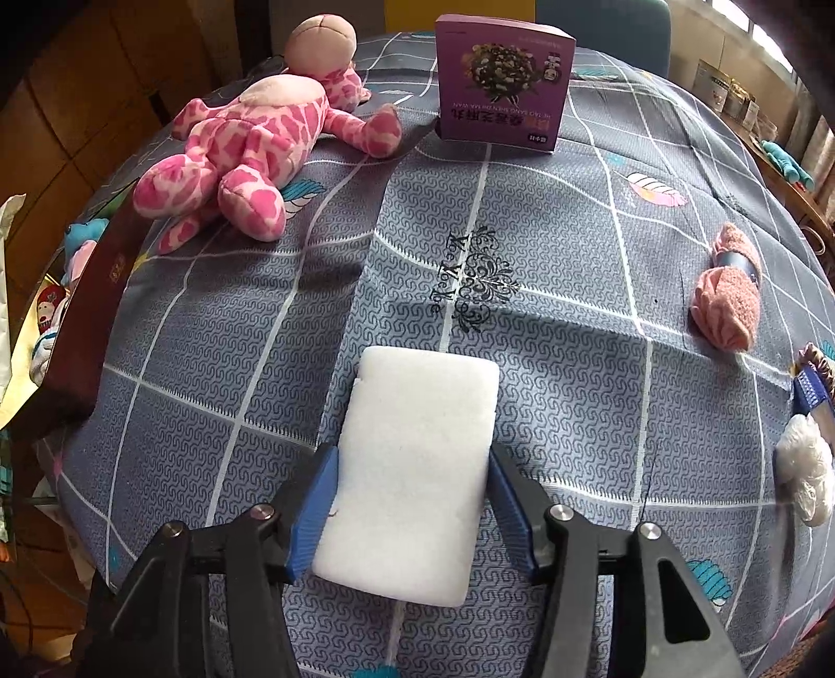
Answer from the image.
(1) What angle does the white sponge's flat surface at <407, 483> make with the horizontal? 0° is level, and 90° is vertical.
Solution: 2°
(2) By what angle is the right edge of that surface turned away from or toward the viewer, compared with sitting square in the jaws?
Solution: toward by 5°
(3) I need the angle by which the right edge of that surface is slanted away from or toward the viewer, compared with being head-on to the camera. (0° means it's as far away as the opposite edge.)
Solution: toward by 5°
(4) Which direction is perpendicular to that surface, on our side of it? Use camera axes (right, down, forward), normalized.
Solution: x=-0.06, y=-0.52, z=-0.85
